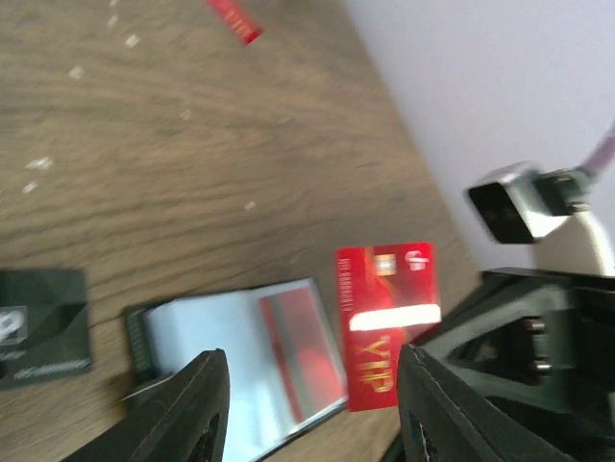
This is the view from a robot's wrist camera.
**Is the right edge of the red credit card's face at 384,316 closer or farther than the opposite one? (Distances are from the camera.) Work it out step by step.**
Normal (right, down, forward): [0.14, -0.07, -0.99]
Result: Farther

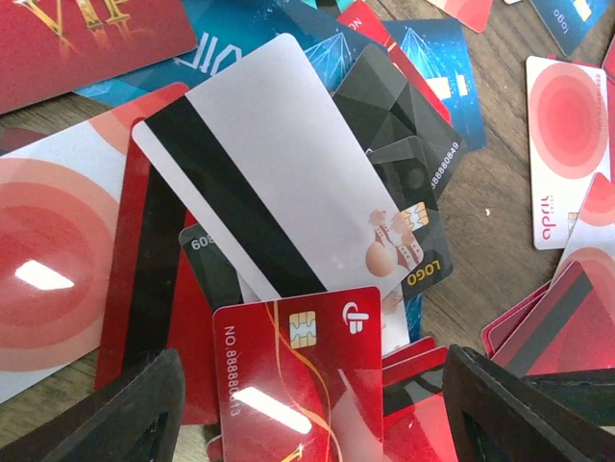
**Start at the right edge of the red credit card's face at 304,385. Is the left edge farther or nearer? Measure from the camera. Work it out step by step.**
Normal (right, down, forward): [0.35, 0.08, -0.93]
Result: Nearer

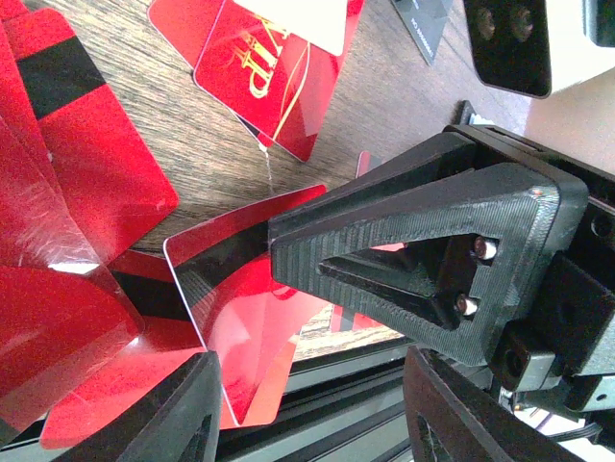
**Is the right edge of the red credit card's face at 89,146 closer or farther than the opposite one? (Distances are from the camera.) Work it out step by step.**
Normal (right, down, forward): [0.77, 0.18, -0.61]
Result: Farther

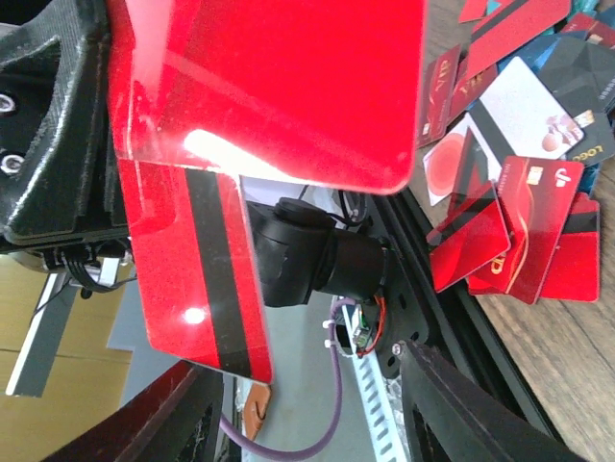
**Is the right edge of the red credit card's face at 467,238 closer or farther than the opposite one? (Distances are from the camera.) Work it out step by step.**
Normal (right, down, forward): [-0.95, -0.18, -0.24]
Result: Closer

